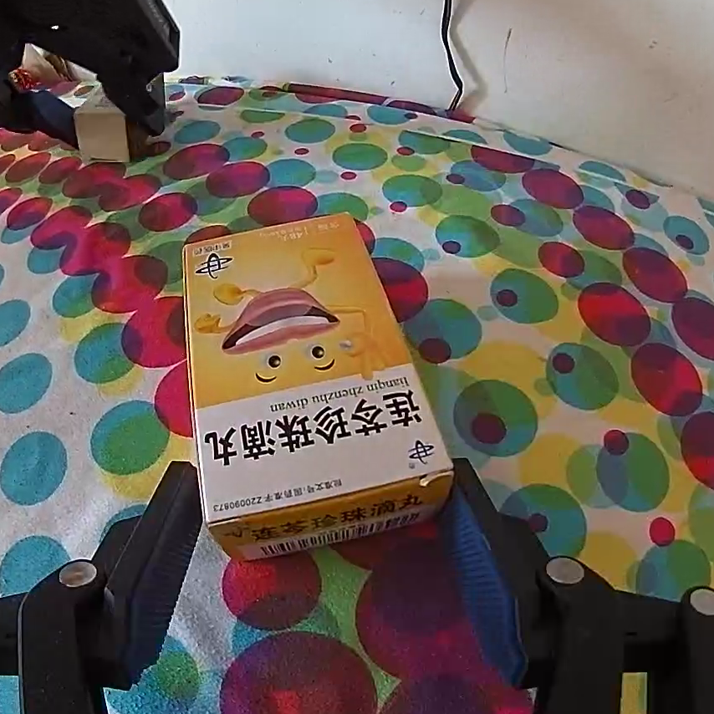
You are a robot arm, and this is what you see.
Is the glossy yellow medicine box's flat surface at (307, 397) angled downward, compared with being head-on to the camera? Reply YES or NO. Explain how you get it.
Normal (right, down, forward): (0.01, -0.59, -0.81)
Result: NO

